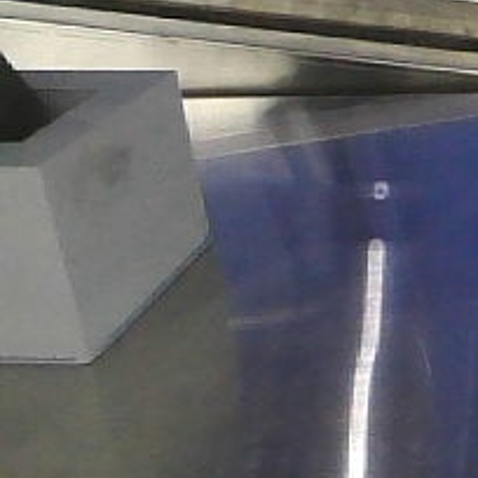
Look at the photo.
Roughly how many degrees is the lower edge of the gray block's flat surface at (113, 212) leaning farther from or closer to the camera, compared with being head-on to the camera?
0°
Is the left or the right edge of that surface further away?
right
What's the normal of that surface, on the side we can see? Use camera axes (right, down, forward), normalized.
(0.89, 0.00, -0.46)
